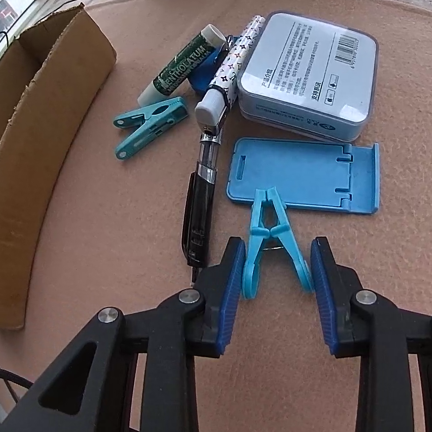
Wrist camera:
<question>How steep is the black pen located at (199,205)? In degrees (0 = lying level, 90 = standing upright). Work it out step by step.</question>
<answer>Ends: upper (211,127); lower (192,283)
Axis, lower to upper (right, down, forward): [0.12, -0.99, -0.01]
Up: [-0.32, -0.22, -0.92]
Result: 11°</answer>
